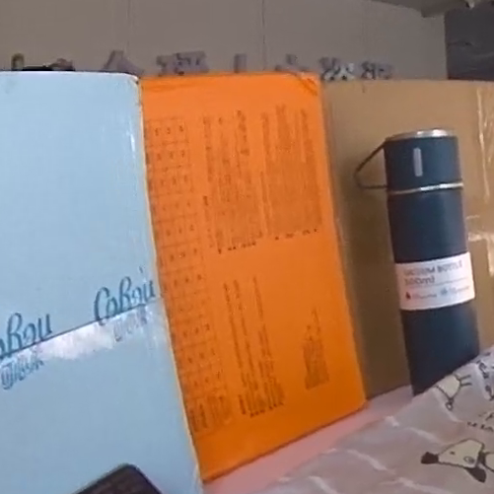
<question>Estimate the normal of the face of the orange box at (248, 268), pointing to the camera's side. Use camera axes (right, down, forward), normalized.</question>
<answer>(0.50, -0.09, -0.86)</answer>
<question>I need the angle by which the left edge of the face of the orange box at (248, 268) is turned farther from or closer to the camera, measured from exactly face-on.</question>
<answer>30 degrees closer</answer>
